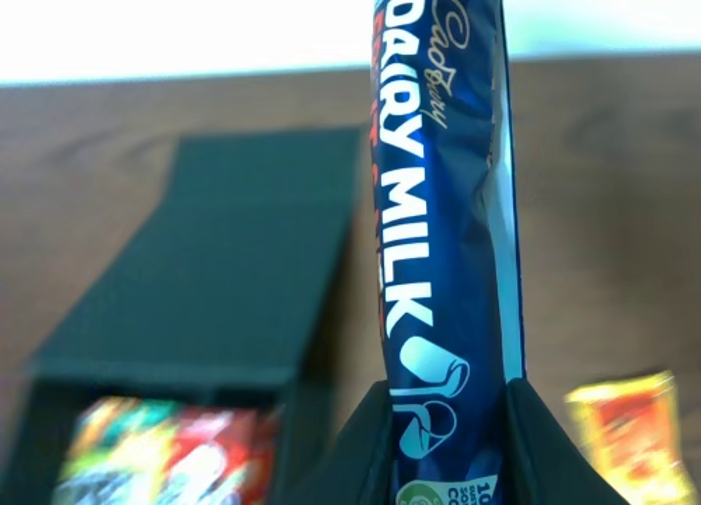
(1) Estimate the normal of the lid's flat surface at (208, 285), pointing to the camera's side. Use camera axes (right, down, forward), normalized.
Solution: [-0.24, -0.69, -0.68]
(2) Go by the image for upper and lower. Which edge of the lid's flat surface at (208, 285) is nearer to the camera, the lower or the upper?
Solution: Lower
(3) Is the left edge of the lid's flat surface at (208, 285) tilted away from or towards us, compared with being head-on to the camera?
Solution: Away
